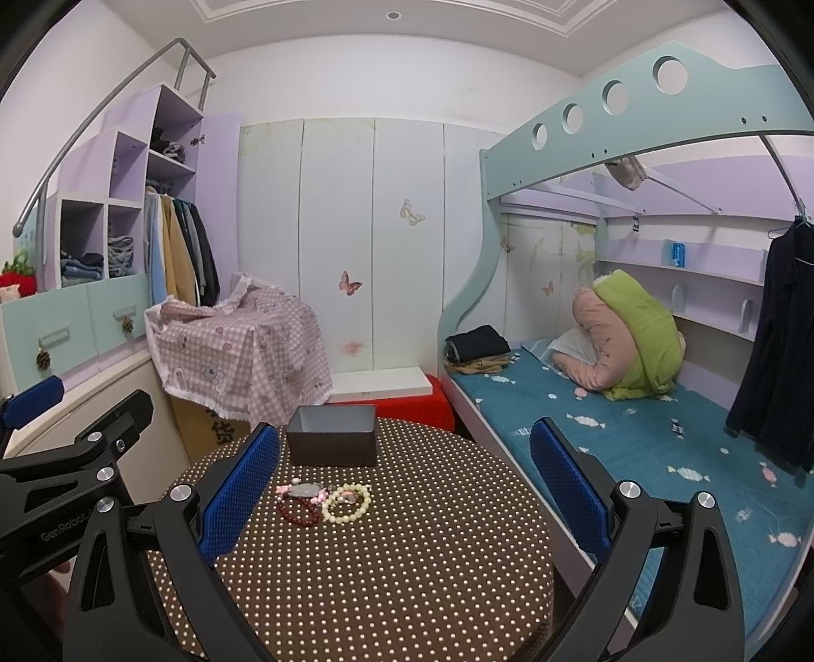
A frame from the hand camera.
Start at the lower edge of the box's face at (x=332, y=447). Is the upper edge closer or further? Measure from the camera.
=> Closer
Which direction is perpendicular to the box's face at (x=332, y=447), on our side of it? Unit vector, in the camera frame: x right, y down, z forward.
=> x=0.06, y=0.22, z=-0.97
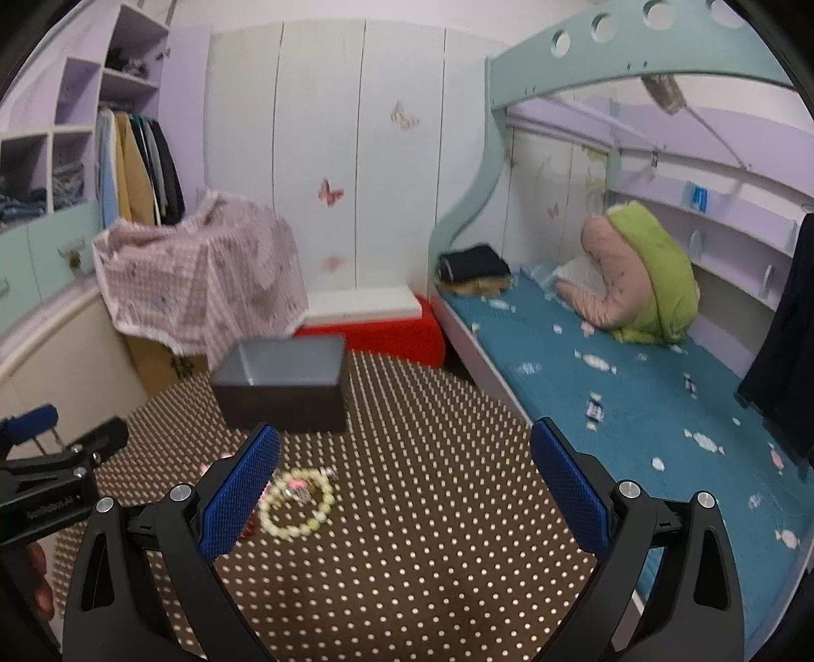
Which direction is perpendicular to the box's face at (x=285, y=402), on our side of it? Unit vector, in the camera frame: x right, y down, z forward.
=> x=0.09, y=0.46, z=-0.89
